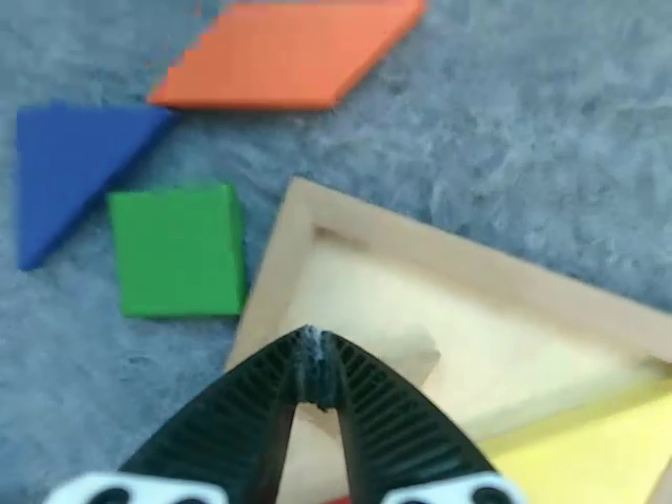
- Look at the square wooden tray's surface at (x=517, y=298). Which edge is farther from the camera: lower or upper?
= The lower edge.
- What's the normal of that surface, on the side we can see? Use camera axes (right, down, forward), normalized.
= (-0.25, 0.25, -0.94)
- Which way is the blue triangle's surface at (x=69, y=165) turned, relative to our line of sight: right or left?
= Left.
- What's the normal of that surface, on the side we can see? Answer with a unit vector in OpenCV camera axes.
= (-0.15, 0.13, -0.98)
